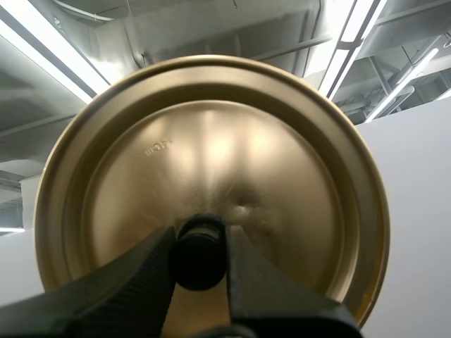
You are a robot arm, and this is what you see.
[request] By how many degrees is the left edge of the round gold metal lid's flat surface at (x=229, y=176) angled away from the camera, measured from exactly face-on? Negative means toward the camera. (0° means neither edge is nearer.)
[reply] 2
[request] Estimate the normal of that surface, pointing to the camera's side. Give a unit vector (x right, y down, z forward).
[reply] x=-0.05, y=-0.01, z=-1.00
